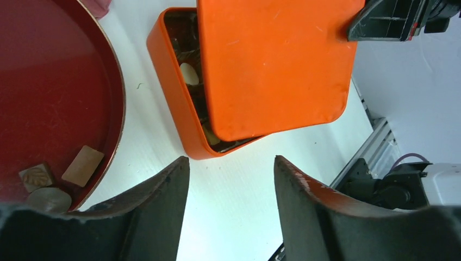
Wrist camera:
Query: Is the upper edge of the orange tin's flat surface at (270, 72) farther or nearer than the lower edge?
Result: nearer
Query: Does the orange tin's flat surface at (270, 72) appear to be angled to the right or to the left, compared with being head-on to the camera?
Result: right
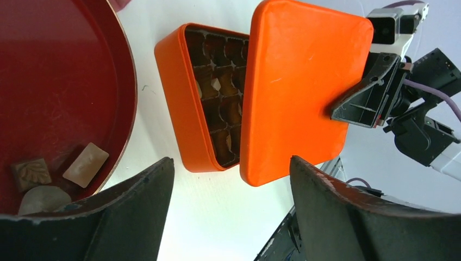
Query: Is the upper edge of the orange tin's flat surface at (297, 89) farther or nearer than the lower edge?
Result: nearer
